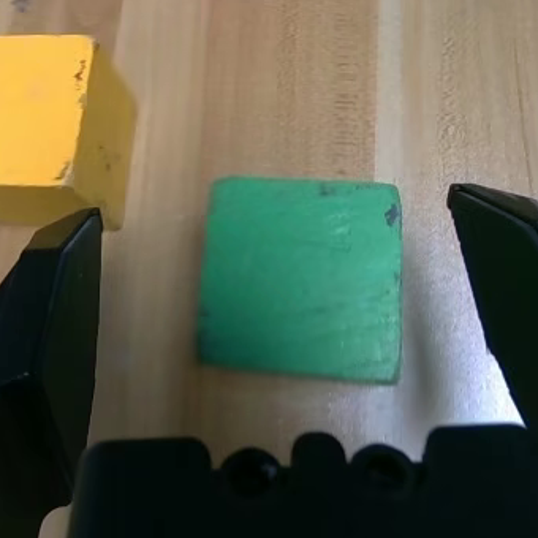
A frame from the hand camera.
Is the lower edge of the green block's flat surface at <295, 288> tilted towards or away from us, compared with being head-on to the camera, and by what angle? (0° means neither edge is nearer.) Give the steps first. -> Normal (right, down, forward): [-0.03, -0.14, -0.99]
Result: 7° towards.
